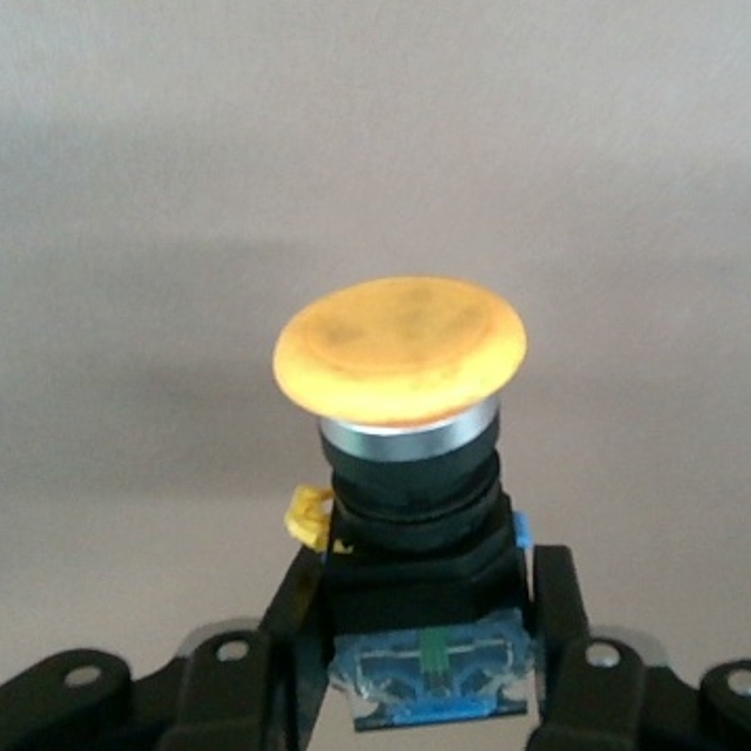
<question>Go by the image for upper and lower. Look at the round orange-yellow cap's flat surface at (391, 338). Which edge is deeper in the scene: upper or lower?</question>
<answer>the upper edge</answer>
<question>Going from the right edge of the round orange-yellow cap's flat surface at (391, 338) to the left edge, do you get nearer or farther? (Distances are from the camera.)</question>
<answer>farther</answer>
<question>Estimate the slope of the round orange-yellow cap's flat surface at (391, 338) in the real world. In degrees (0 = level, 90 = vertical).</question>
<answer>72 degrees</answer>
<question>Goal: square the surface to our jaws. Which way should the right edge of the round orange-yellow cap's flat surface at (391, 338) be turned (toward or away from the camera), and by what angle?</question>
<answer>turn it 3 degrees away from the camera</answer>
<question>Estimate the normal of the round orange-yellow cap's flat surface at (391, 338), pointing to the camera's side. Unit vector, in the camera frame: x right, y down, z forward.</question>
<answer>(-0.14, -0.81, -0.57)</answer>
